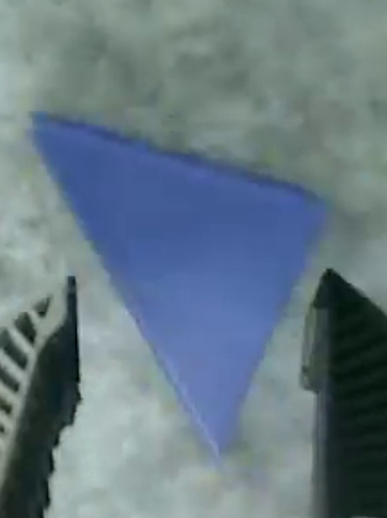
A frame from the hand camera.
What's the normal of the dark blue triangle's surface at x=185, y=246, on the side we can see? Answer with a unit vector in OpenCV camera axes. (0.07, 0.28, -0.96)
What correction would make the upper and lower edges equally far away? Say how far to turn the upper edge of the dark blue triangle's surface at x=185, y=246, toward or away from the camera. Turn it 15 degrees away from the camera
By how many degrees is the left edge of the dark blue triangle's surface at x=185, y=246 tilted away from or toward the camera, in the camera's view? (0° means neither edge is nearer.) 3 degrees toward
